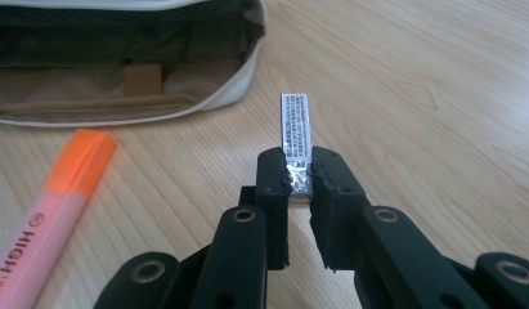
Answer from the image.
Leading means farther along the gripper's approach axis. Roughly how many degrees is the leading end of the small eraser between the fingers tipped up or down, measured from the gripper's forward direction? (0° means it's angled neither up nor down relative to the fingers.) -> Up by 49°
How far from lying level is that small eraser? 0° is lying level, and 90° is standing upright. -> 6°
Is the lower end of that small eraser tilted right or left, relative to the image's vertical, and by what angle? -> Right by 5°
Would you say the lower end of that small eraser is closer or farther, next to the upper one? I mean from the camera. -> Closer
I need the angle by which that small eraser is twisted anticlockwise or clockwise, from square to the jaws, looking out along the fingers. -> Anticlockwise by 4°
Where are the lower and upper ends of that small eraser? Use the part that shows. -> 302,198 and 292,92
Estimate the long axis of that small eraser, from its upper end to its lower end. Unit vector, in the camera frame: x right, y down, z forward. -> (0.04, 0.92, -0.40)
